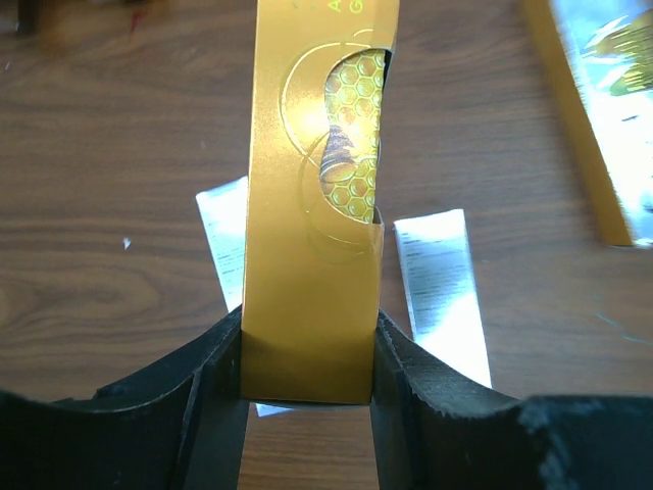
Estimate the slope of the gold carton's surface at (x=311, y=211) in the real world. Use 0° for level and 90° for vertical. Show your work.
Normal (right, down, forward): [0.00, 0.02, -1.00]
Up: [-0.21, 0.02, -0.98]
Result: 12°.
